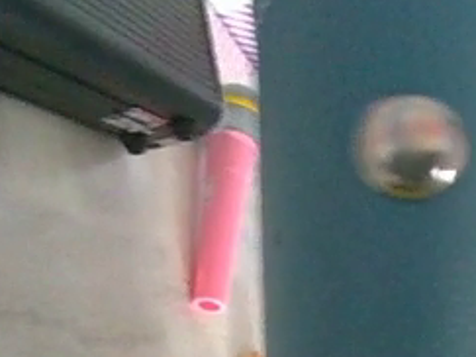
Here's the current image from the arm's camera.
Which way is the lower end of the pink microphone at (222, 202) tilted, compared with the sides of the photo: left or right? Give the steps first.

Ends: lower (206, 312); upper (240, 85)
Result: left

